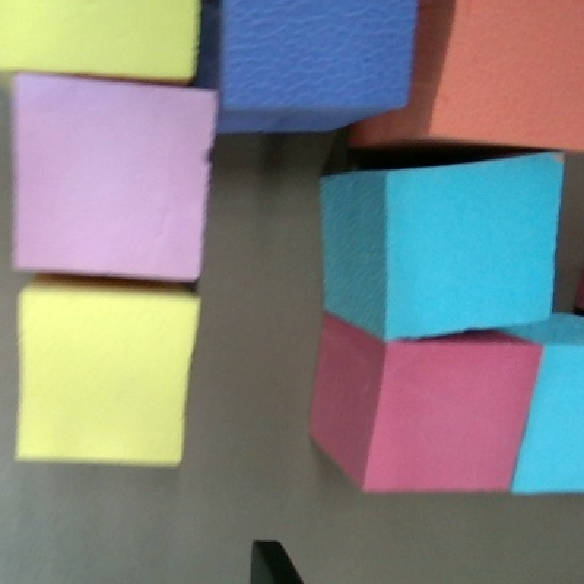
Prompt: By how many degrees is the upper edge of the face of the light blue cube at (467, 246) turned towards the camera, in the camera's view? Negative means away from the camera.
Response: 7

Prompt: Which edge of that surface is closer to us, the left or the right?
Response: The left edge.

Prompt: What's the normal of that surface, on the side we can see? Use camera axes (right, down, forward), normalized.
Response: [0.33, 0.15, -0.93]

